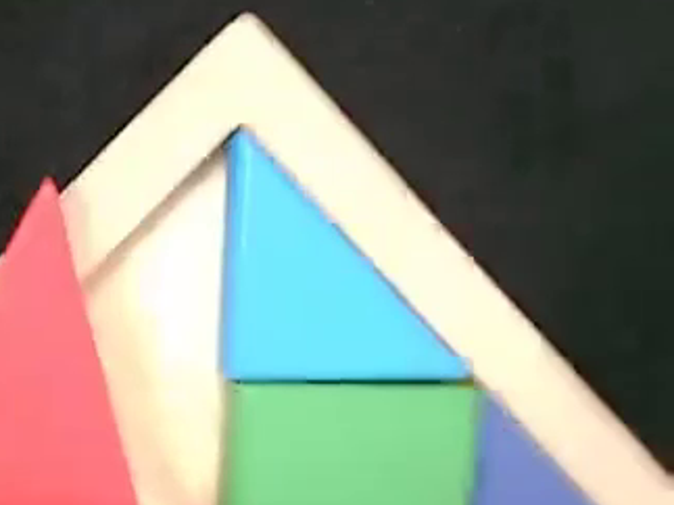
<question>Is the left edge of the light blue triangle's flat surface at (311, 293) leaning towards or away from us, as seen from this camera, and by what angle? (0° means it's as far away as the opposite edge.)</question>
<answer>Towards by 22 deg.</answer>
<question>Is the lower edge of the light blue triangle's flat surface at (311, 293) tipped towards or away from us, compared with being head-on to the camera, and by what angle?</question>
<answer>Away by 4 deg.</answer>
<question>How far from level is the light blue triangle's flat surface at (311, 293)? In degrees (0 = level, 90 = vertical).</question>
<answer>3 deg.</answer>
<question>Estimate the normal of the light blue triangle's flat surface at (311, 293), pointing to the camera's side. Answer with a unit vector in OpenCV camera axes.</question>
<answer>x=0.39, y=0.02, z=-0.92</answer>
